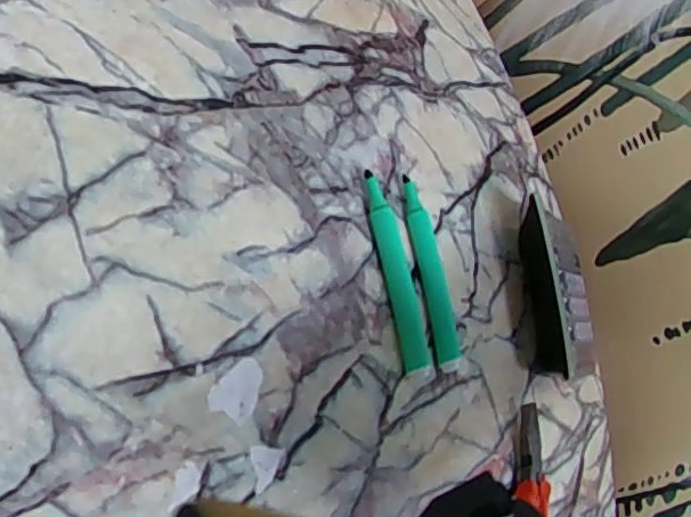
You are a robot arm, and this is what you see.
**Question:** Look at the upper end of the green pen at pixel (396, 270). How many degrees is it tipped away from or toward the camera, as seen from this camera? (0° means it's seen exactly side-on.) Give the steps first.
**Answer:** Ends: upper (367, 171); lower (419, 370)
Axis, lower to upper (right, down, forward): x=-0.29, y=-0.94, z=0.14
Result: Away from the camera by 6°

